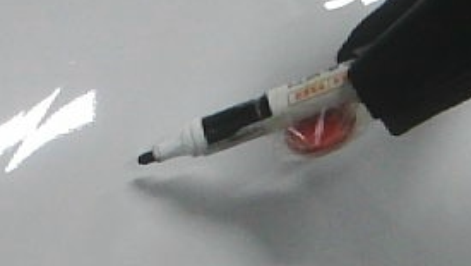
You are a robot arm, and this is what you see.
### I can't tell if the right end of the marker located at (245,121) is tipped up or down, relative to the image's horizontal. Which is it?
up

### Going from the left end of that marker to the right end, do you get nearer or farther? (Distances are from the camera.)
nearer

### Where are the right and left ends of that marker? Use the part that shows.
(353,80) and (138,161)

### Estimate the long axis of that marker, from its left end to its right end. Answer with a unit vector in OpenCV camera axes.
x=0.92, y=-0.34, z=-0.21

